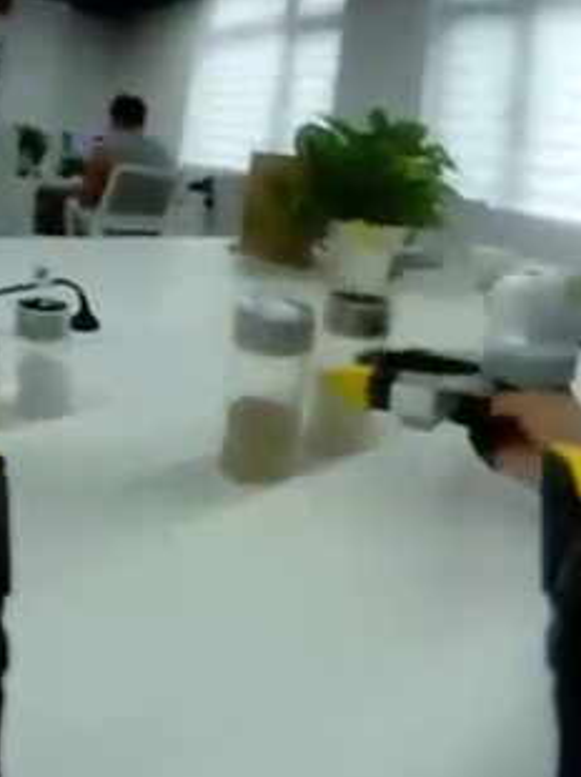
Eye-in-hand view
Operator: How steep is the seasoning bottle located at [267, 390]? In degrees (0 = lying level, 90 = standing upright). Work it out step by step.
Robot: Ends: lower [255, 482]; upper [278, 297]
Axis, upper to lower (right, down, forward): (-0.12, 0.90, 0.41)
Up: (0.13, -0.91, -0.40)
Result: 89 degrees
